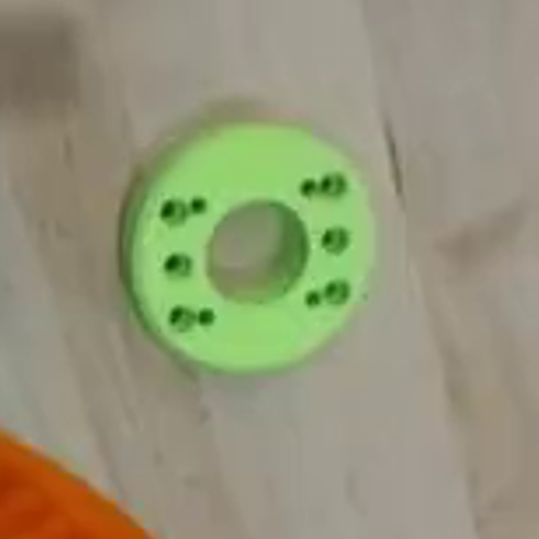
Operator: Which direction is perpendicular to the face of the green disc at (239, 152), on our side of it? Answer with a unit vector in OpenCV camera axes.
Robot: (0.39, 0.19, -0.90)
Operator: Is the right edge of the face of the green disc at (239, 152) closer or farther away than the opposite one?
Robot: farther away
